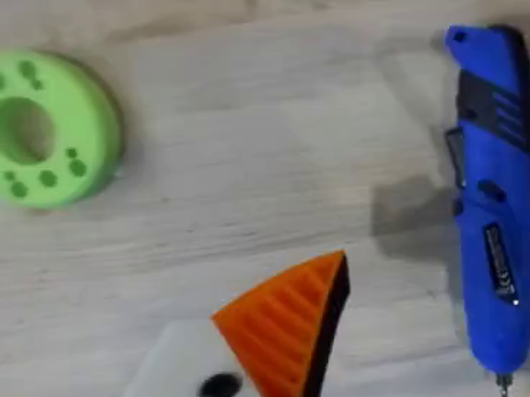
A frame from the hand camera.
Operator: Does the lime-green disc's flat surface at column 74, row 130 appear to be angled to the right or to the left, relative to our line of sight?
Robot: left
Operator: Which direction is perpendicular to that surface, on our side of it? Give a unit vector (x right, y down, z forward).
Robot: x=-0.33, y=0.13, z=-0.93
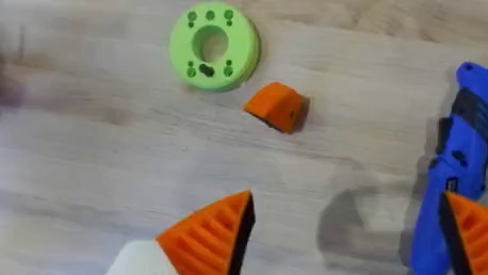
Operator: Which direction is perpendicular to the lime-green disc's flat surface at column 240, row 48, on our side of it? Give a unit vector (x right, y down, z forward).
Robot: x=-0.35, y=-0.13, z=-0.93
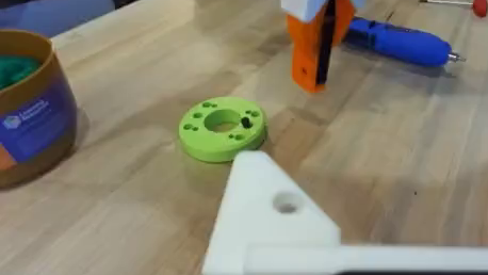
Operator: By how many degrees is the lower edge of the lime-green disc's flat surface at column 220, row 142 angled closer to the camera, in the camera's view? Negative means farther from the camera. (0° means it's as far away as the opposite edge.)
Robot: 47
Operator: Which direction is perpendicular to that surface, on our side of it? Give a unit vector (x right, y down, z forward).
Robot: x=-0.12, y=-0.73, z=-0.67
